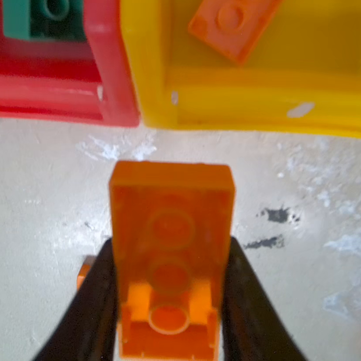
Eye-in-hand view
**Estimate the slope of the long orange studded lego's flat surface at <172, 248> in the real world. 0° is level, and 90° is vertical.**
7 degrees

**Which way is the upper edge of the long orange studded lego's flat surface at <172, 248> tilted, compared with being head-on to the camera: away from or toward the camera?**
Toward

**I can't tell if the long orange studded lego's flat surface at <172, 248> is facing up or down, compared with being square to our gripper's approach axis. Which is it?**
Up

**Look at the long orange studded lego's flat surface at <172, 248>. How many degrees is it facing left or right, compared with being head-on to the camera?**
Left by 2 degrees

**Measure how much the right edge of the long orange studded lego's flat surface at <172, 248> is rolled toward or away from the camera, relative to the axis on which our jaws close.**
Toward by 3 degrees

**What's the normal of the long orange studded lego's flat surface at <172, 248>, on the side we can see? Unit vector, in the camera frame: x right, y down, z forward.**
[0.00, 0.54, -0.84]

